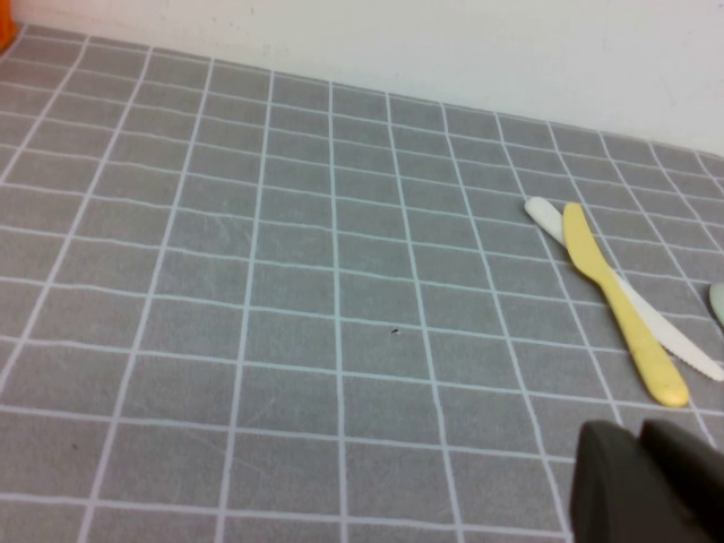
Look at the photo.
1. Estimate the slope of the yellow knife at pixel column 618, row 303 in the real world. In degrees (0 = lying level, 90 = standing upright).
1 degree
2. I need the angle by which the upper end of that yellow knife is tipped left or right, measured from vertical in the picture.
Left by 31 degrees
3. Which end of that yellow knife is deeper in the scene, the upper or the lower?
Upper
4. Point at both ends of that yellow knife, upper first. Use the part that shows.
column 560, row 208 and column 680, row 406
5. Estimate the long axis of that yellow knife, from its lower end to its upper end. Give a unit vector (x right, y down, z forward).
[-0.13, -0.64, 0.76]
